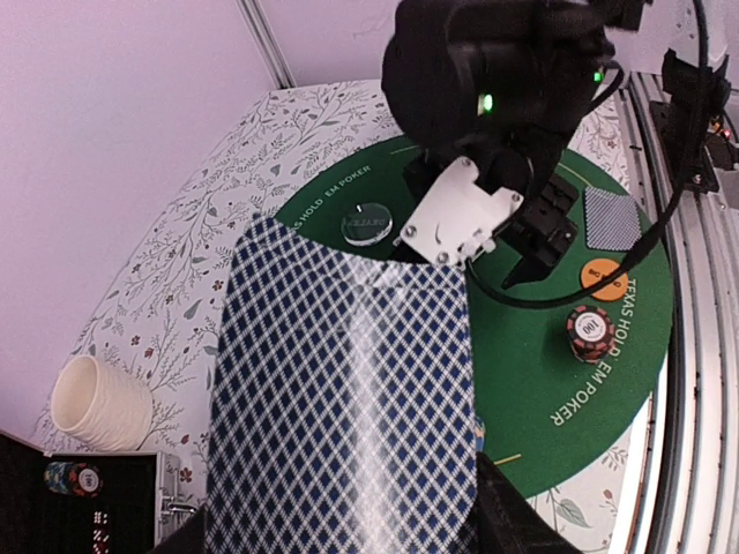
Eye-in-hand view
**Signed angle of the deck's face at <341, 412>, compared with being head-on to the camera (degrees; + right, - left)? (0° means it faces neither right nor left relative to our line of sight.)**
11

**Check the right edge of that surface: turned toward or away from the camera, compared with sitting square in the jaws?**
away

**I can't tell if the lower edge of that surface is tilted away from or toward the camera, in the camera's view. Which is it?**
toward

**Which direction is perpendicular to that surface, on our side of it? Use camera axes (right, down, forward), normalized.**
(0.26, -0.48, -0.84)

